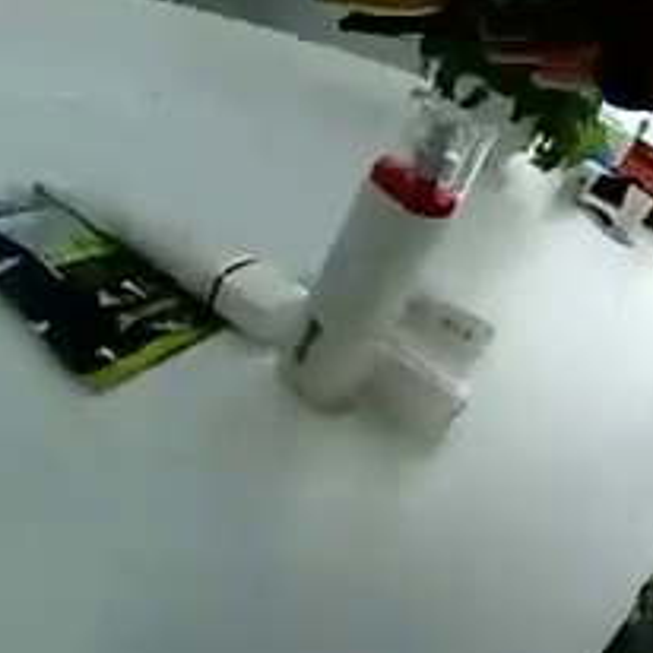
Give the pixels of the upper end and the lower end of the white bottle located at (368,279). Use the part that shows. (429,155) and (305,402)
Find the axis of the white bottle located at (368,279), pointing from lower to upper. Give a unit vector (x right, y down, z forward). x=0.39, y=-0.79, z=-0.47
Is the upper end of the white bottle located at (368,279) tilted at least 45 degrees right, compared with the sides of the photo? No.
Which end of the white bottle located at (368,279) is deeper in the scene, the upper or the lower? Lower.
